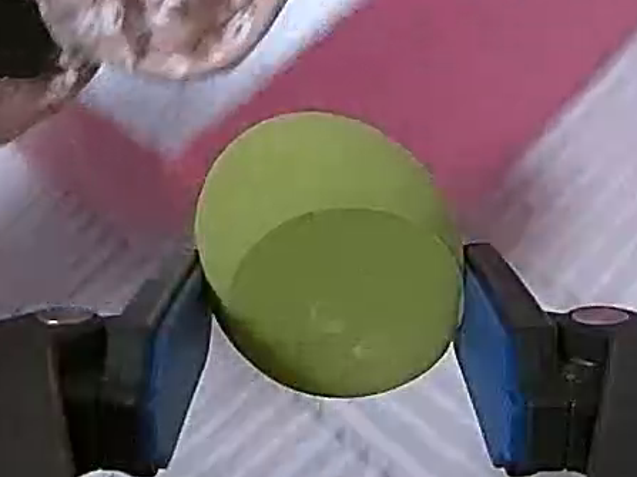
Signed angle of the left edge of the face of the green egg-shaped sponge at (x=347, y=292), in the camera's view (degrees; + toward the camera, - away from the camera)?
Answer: 3
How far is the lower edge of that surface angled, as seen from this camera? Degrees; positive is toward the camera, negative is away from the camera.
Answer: -28
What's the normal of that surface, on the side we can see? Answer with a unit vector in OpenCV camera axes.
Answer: [0.02, 0.42, -0.91]
